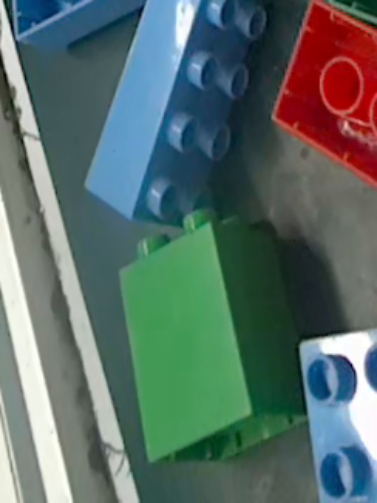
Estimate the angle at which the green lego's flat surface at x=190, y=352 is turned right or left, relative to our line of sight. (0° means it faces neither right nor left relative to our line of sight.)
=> 33° left
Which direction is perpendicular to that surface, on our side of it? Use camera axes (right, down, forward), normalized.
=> [-0.55, -0.08, -0.83]
